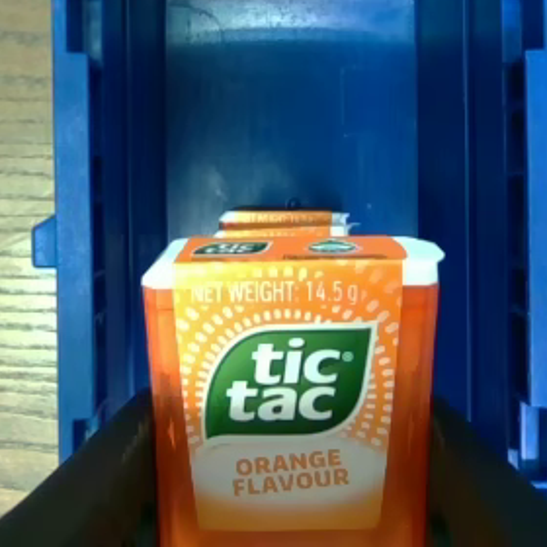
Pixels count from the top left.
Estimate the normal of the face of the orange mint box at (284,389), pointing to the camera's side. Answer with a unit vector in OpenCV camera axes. [0.00, 0.23, -0.97]
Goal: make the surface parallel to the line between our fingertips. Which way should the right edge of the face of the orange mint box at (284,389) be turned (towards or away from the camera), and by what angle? turn it towards the camera by 4 deg
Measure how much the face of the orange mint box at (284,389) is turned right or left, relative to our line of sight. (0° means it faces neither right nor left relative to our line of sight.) right by 1 deg
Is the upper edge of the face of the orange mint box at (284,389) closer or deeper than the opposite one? closer
